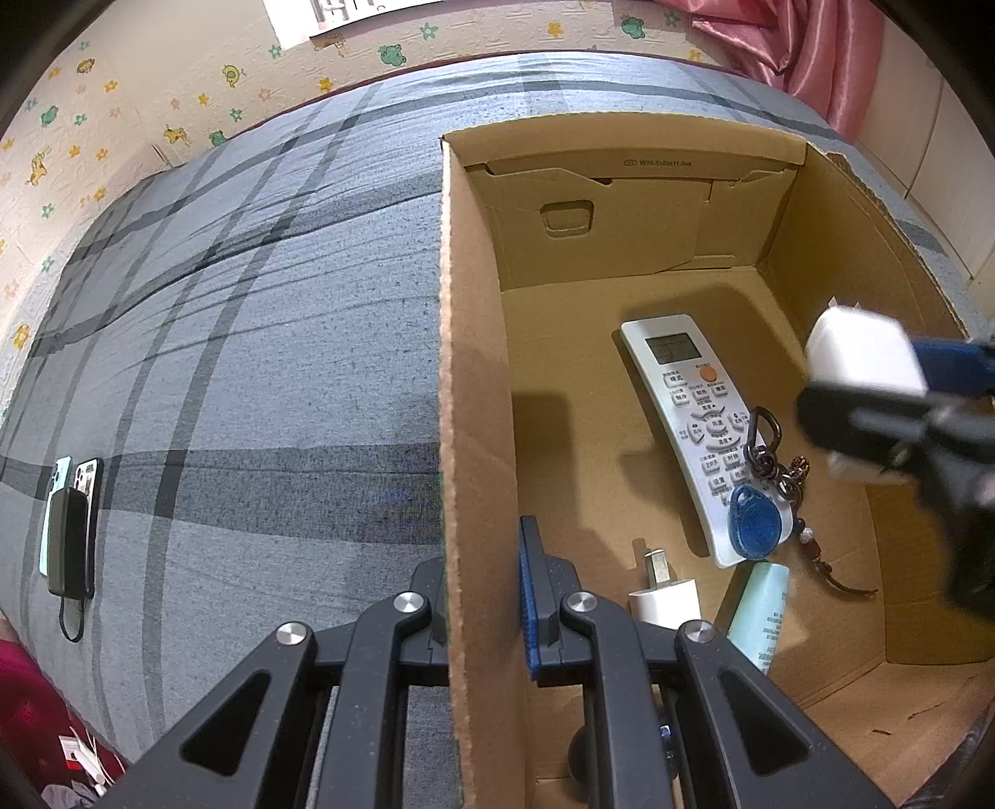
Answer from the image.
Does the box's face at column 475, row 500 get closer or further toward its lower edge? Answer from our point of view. Closer.
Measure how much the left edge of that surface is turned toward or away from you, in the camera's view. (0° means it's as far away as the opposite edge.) Toward by 66 deg.
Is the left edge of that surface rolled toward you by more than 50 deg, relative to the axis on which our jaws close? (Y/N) Y
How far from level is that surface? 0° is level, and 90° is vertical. 74 deg.
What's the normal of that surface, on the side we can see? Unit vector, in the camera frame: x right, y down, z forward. x=0.92, y=-0.23, z=-0.31
